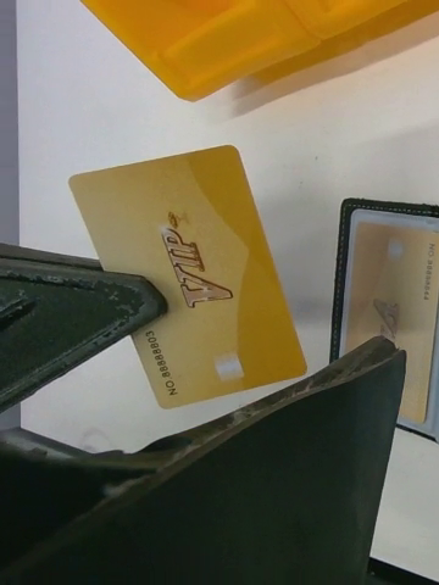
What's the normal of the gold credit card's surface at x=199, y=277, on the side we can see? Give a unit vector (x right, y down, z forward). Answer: (-0.33, 0.20, -0.92)
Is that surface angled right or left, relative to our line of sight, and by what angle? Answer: left by 22°
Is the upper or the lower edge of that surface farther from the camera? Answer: lower
